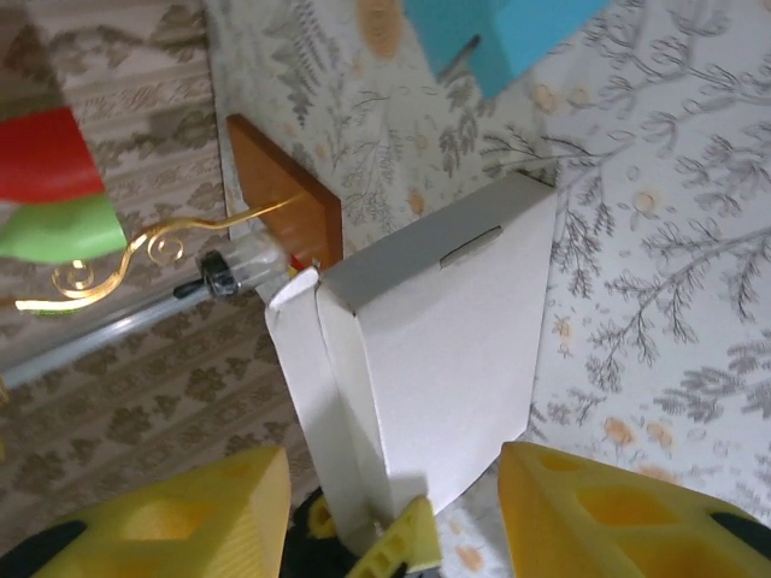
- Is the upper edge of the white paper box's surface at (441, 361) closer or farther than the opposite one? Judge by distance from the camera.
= closer
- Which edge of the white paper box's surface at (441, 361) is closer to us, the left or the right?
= left
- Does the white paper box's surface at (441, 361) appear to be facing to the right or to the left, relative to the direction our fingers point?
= right
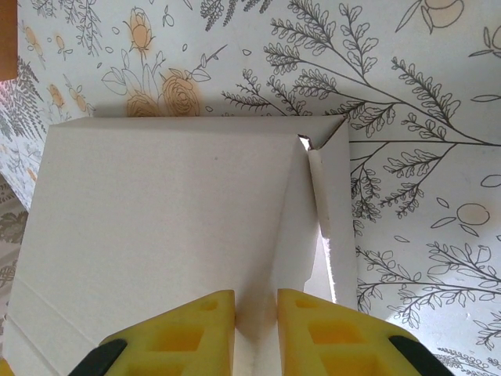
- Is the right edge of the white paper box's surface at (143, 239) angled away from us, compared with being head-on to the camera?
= no
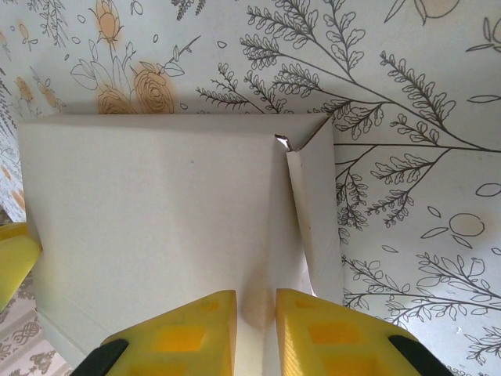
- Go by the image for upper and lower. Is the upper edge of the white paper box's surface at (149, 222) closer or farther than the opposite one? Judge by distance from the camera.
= closer
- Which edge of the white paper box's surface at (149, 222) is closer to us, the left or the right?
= right
